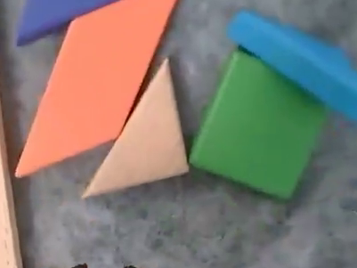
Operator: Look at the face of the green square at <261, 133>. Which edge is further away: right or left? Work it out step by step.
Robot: Normal (right, down, forward): (0.14, 0.05, -0.99)
Result: right
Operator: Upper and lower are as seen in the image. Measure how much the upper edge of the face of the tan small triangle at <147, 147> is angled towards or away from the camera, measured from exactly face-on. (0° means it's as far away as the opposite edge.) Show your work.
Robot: Normal (right, down, forward): (0.19, 0.04, -0.98)
Result: towards by 4 degrees
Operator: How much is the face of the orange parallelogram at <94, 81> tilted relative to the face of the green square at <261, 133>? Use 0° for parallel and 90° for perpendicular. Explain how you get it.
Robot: Normal (right, down, forward): (0.19, 0.05, -0.98)
Other normal: (0.14, 0.05, -0.99)
Result: 3 degrees
